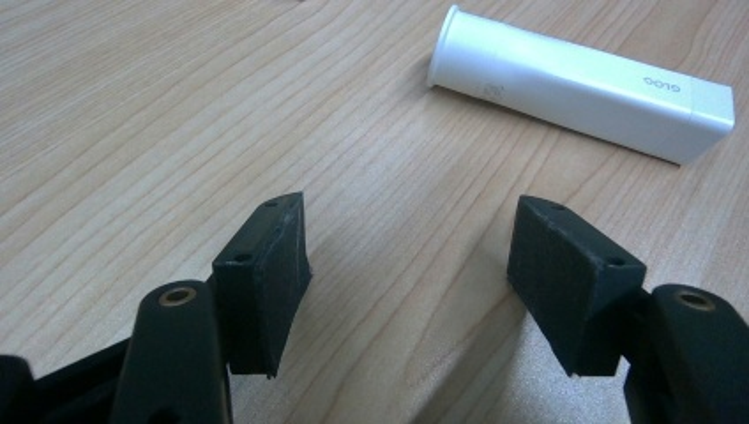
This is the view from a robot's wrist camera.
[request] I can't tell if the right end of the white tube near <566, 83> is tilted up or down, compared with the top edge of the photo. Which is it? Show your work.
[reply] Ends: right <727, 134>; left <436, 43>
Result: Down
